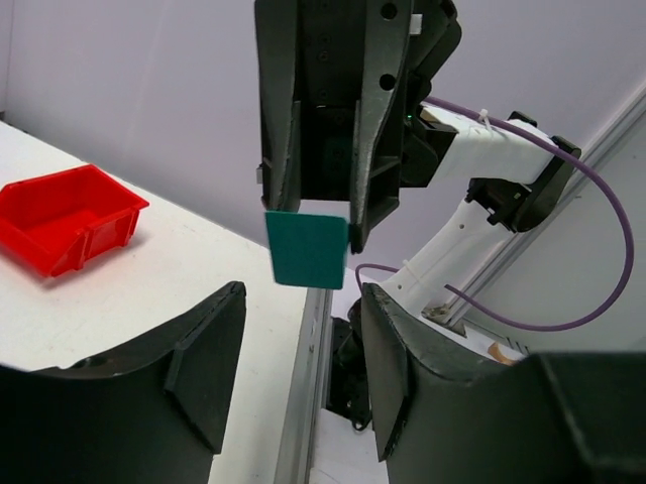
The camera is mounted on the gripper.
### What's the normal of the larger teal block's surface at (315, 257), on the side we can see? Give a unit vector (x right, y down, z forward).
x=0.05, y=0.48, z=-0.87

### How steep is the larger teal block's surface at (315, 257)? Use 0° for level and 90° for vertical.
86 deg.

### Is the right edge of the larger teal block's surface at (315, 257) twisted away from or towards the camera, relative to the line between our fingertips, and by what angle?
2 deg away.

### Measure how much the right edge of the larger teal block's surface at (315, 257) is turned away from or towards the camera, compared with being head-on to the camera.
2 deg away.

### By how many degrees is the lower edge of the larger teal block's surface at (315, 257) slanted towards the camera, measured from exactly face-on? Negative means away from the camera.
-31

